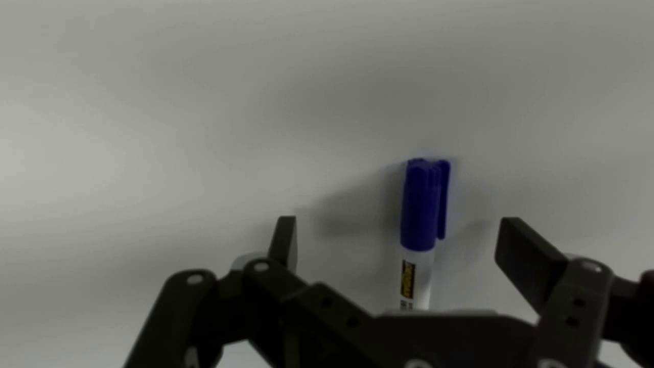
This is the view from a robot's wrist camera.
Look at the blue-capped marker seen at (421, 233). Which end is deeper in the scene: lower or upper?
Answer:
The lower end
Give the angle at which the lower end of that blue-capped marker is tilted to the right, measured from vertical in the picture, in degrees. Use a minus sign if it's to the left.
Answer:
-7
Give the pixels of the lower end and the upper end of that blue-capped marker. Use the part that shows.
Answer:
(412, 311) and (430, 159)
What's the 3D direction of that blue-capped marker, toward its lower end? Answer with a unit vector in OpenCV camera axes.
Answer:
(-0.01, 0.93, 0.38)
